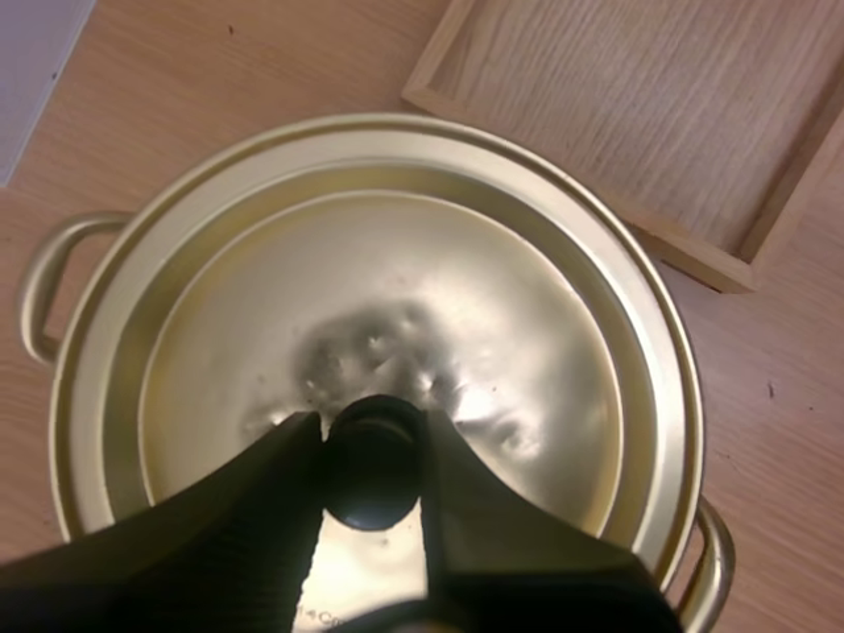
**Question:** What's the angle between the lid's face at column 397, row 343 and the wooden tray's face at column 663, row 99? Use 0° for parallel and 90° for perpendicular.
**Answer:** 2 deg

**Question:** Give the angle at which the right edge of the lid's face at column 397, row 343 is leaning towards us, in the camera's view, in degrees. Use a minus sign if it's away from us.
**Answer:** 3

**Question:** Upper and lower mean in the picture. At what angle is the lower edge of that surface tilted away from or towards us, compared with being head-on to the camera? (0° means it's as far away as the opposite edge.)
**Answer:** 5 deg away

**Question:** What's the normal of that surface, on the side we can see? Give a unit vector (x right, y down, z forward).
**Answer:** x=-0.01, y=0.04, z=-1.00

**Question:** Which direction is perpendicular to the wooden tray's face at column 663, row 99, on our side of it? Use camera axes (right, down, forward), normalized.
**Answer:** x=-0.05, y=0.04, z=-1.00

